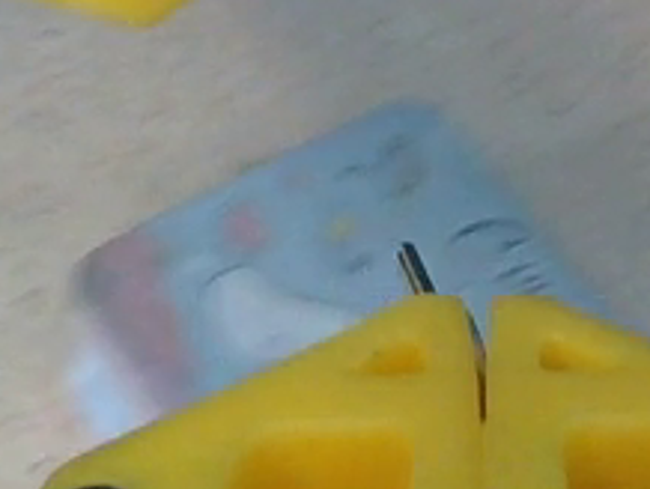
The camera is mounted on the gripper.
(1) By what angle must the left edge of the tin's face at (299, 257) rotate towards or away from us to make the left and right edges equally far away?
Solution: Turn it away from us by 13 degrees.
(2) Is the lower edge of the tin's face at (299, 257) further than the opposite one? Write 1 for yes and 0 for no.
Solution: 0
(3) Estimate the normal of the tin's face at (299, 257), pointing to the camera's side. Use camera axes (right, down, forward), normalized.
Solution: x=0.21, y=-0.47, z=-0.86
